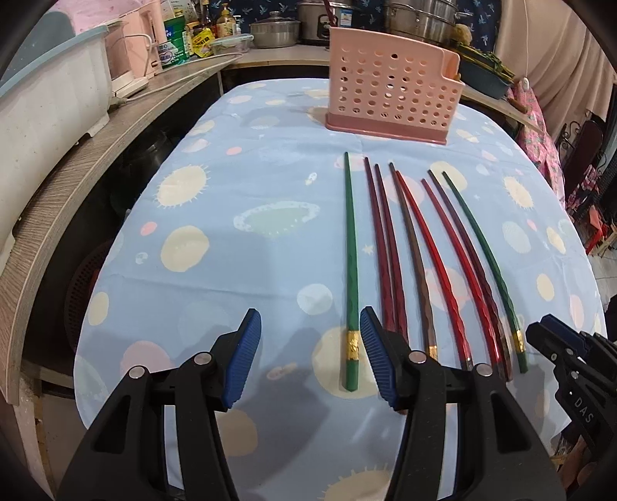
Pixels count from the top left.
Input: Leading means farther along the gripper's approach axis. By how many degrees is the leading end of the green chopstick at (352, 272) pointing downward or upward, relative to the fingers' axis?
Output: upward by 41 deg
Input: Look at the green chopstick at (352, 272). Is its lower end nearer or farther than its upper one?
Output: nearer
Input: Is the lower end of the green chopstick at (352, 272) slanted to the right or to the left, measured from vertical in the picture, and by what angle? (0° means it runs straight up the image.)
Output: to the right by 1 deg
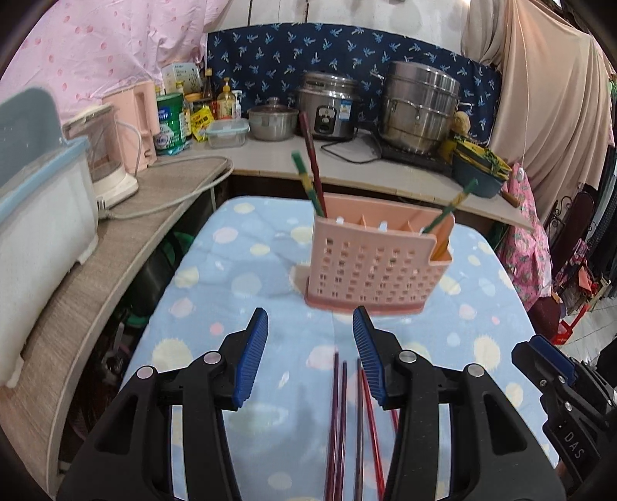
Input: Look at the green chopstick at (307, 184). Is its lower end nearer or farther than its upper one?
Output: farther
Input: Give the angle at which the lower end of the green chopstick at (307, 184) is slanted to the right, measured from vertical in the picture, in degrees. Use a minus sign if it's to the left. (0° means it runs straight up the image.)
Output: 23
